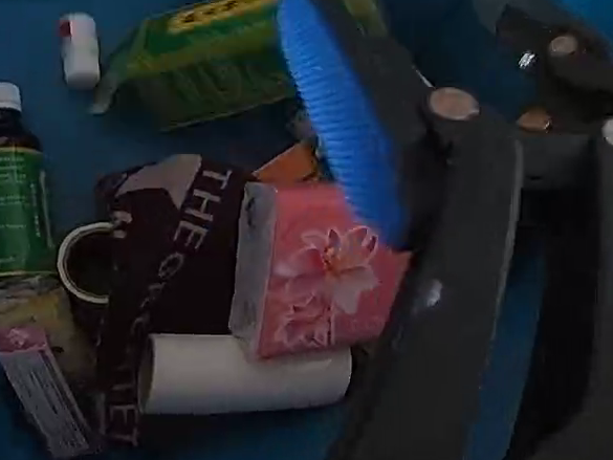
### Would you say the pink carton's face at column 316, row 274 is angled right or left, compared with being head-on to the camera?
right

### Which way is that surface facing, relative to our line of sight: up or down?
down

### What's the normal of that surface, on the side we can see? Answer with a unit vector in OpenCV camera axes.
[0.30, 0.28, -0.91]

